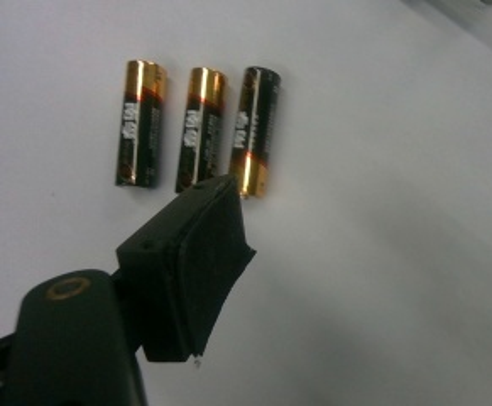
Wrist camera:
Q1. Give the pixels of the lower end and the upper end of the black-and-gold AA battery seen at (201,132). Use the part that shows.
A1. (192,194) and (210,69)

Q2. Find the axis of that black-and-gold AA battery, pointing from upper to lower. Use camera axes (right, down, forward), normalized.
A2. (-0.13, 0.99, -0.02)

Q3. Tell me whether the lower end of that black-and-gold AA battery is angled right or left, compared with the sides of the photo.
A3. left

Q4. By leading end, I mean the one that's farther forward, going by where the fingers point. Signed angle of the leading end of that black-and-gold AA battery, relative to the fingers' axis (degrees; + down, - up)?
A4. -69

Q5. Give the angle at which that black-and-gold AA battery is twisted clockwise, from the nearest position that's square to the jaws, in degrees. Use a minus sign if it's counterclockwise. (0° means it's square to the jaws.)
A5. 7

